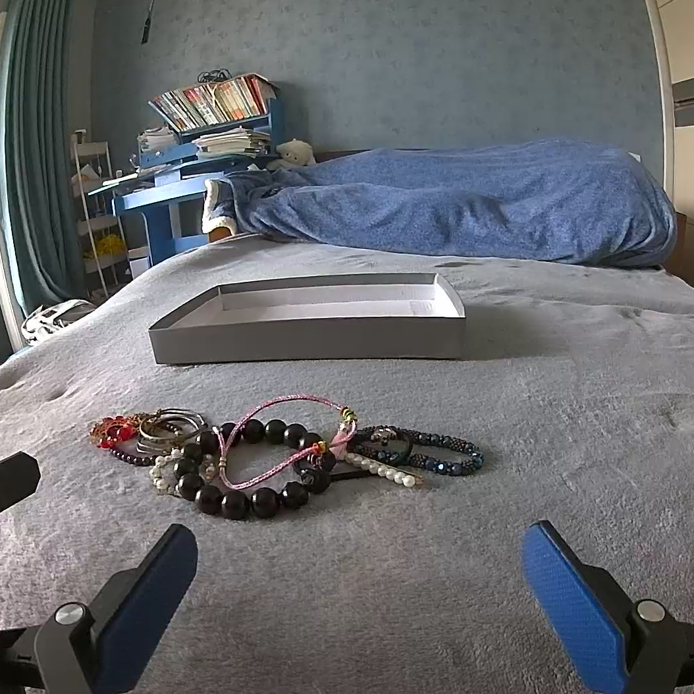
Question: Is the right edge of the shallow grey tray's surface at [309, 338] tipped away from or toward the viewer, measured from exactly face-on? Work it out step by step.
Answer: Normal (right, down, forward): x=-0.08, y=0.38, z=-0.92
Result: Toward.

